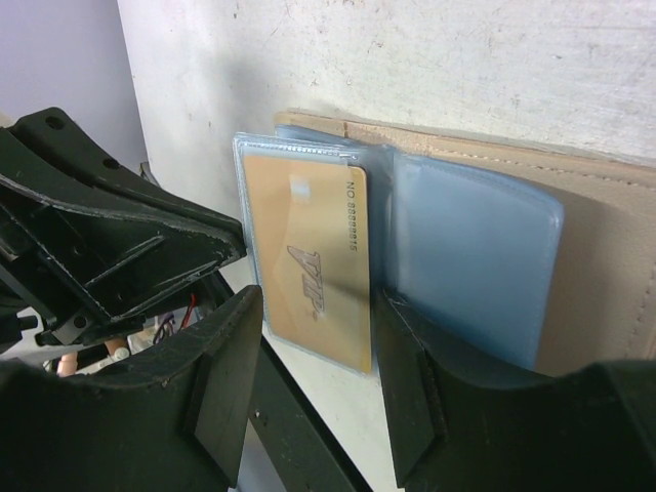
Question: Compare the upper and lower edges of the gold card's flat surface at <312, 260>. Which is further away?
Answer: Lower

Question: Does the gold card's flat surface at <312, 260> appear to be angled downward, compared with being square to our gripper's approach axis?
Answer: Nope

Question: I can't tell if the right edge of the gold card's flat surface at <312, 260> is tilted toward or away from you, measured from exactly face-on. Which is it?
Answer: Toward

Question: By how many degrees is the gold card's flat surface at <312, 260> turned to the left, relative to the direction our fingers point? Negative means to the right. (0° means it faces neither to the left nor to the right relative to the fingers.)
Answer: 38

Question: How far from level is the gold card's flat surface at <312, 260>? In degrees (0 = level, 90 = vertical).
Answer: 22°

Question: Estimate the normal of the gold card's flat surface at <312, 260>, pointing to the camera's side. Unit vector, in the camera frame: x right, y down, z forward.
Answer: [-0.59, 0.40, -0.70]

